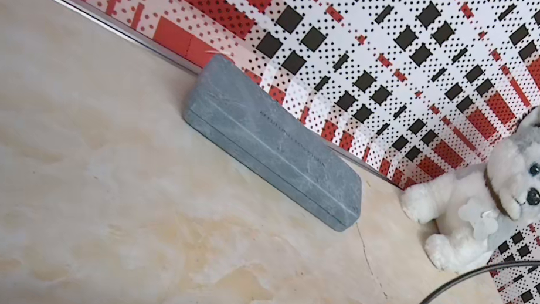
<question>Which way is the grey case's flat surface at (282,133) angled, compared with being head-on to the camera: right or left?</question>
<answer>Right.</answer>
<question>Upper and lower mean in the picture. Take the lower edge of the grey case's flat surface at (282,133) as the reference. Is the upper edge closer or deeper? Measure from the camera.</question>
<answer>Deeper.</answer>
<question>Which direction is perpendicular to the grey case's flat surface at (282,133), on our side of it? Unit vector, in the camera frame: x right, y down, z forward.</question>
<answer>[0.55, -0.60, -0.58]</answer>
